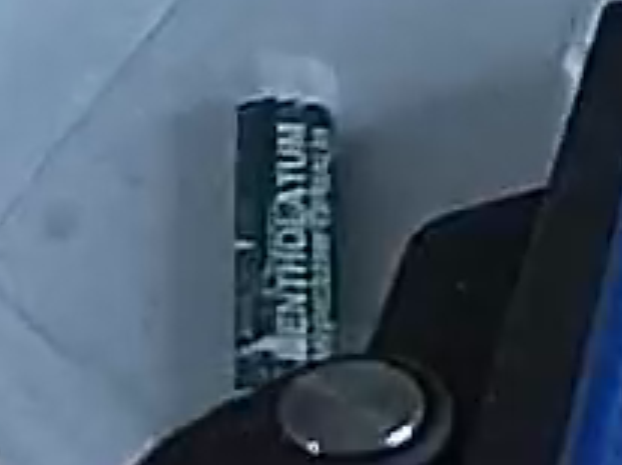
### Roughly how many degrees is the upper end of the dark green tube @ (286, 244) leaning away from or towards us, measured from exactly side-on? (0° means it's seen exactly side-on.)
15 deg away

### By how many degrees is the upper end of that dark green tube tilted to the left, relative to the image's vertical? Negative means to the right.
0

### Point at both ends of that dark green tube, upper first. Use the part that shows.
(289, 92) and (287, 396)

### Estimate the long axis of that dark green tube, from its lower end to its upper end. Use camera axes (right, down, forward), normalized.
[0.02, -0.96, 0.27]

